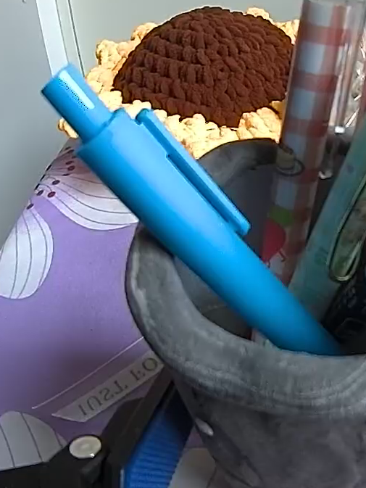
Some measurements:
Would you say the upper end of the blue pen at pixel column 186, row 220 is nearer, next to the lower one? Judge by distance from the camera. yes
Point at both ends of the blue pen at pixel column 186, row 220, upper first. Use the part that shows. column 57, row 72 and column 326, row 362
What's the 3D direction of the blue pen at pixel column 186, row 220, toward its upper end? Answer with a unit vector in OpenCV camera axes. (-0.64, -0.64, -0.43)
